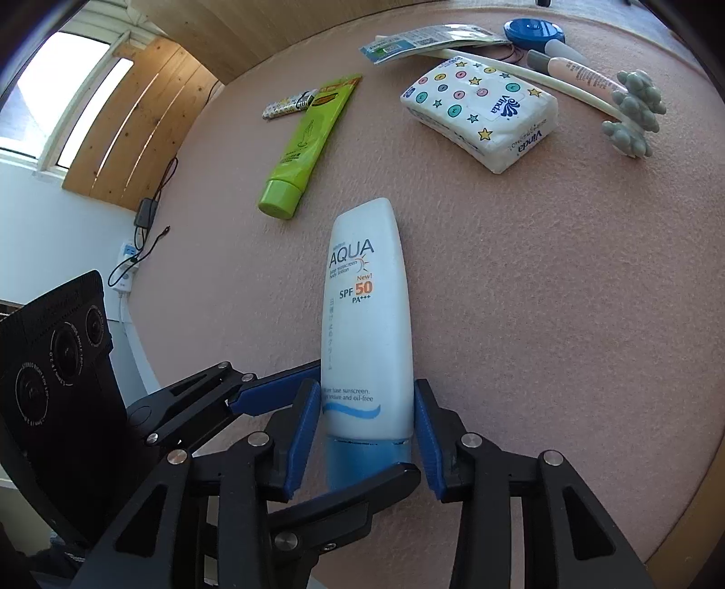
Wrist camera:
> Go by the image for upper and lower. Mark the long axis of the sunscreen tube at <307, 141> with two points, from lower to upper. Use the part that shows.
<273, 216> and <348, 70>
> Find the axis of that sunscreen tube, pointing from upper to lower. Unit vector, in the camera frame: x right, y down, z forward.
x=-0.26, y=0.95, z=-0.18
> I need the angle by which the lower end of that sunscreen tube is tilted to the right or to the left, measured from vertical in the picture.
27 degrees left
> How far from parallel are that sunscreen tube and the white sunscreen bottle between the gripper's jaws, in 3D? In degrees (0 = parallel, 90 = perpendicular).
18 degrees
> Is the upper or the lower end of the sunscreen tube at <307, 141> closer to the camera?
lower
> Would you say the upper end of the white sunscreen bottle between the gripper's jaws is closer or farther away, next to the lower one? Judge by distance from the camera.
farther away
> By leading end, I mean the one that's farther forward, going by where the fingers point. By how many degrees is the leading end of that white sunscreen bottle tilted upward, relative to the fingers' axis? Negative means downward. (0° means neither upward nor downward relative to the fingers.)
61
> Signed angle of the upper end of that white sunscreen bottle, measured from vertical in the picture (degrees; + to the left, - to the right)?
2
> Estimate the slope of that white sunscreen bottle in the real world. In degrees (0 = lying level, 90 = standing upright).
4 degrees
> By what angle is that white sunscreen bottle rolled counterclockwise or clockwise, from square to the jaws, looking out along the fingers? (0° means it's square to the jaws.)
2 degrees CCW
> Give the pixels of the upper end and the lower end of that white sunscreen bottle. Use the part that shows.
<362, 197> and <370, 489>
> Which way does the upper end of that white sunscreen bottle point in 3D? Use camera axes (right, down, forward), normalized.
x=-0.02, y=-0.95, z=0.32
